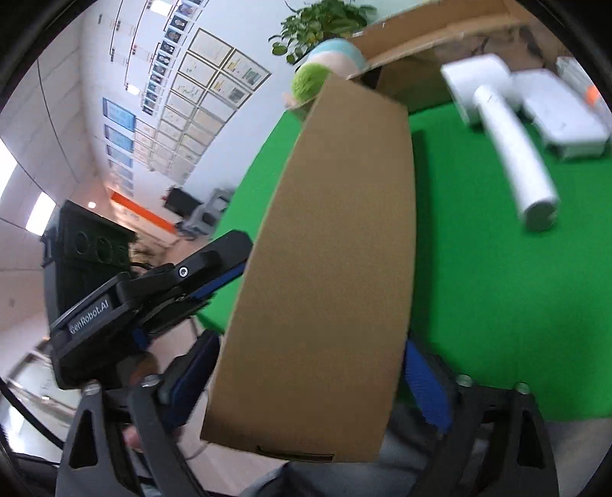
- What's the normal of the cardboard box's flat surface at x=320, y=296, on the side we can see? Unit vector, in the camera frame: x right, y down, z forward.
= x=0.22, y=-0.35, z=-0.91
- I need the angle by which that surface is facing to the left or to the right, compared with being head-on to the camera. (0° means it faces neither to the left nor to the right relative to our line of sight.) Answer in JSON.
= {"direction": "right", "degrees": 16}
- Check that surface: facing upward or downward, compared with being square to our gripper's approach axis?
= Up.
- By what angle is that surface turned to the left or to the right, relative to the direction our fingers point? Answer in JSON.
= {"direction": "right", "degrees": 15}
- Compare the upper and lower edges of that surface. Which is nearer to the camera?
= Lower.
